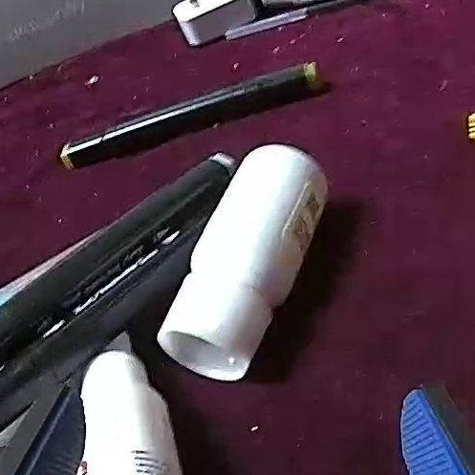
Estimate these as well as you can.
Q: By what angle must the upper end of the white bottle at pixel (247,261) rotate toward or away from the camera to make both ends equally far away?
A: Turn it 30 degrees toward the camera.
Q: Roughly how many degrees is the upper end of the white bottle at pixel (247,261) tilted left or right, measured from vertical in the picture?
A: 24 degrees right.
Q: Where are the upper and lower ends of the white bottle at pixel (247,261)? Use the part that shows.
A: (296,148) and (198,373)
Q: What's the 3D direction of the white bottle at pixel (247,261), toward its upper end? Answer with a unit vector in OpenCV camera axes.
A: [0.36, -0.79, 0.50]
